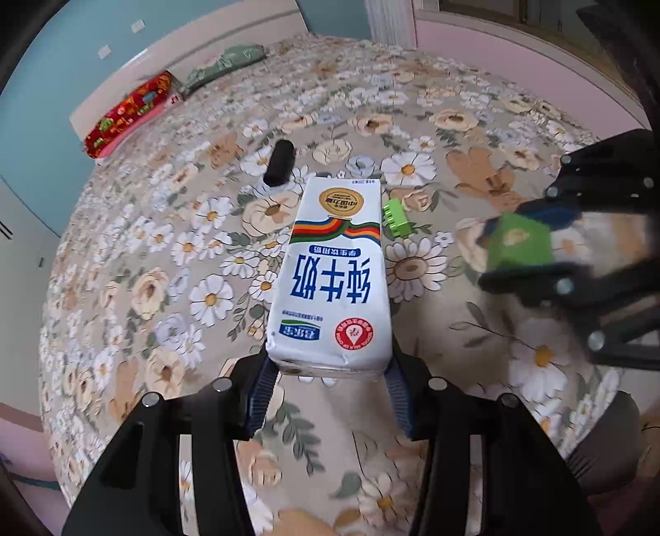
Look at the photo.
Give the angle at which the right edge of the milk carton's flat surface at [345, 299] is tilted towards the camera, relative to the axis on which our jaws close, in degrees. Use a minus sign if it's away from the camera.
1
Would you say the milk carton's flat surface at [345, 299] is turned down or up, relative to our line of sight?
up
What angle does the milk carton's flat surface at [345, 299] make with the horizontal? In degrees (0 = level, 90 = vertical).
15°
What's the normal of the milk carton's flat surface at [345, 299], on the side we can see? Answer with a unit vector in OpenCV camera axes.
(-0.02, -0.63, -0.78)
